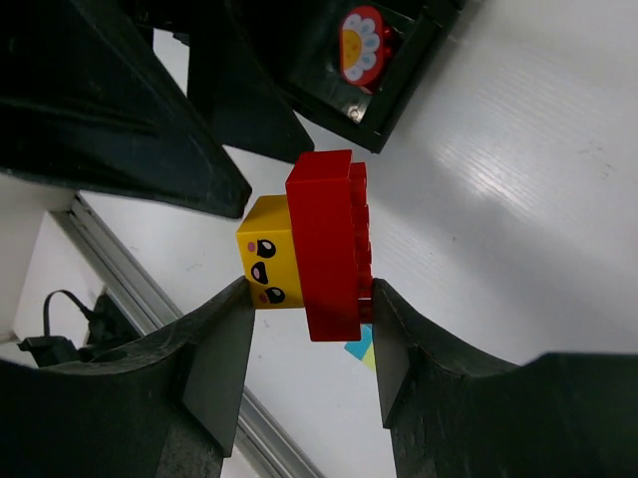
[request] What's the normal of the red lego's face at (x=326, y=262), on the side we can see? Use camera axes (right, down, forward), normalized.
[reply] x=-0.13, y=0.47, z=-0.87
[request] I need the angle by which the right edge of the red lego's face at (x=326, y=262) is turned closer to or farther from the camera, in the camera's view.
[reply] closer by 7 deg
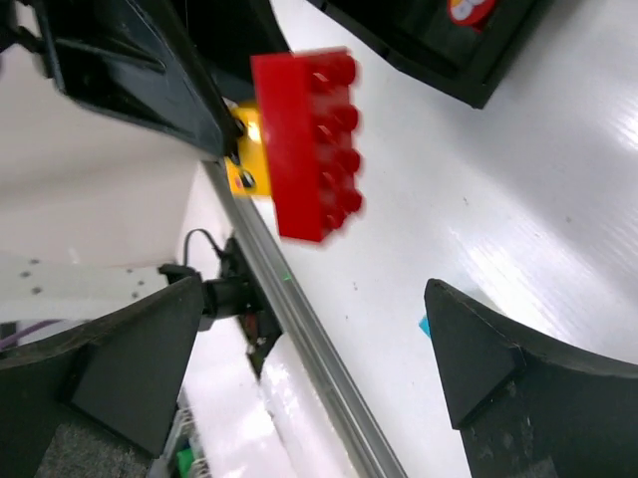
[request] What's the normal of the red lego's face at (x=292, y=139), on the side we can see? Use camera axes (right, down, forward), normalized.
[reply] x=-0.44, y=0.40, z=-0.80
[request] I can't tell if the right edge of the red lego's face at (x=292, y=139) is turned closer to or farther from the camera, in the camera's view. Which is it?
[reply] closer
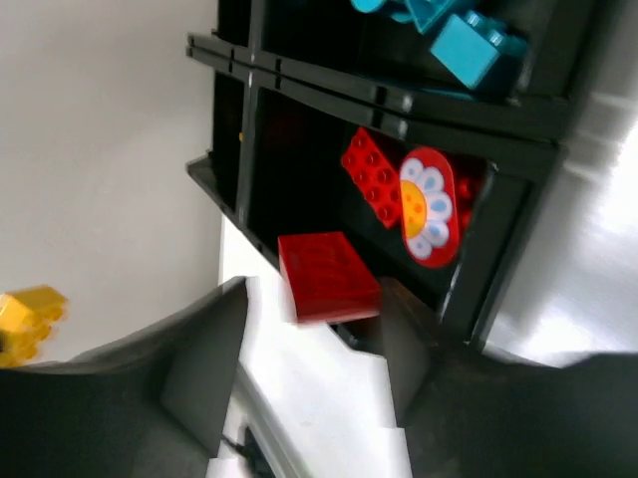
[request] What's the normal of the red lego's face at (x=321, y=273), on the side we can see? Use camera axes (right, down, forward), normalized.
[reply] x=-0.04, y=-0.89, z=-0.45
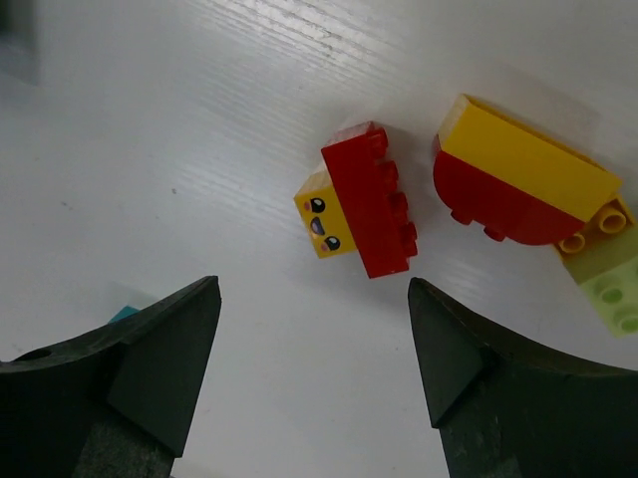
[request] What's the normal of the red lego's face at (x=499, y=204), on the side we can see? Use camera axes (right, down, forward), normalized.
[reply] x=-0.26, y=0.49, z=-0.83
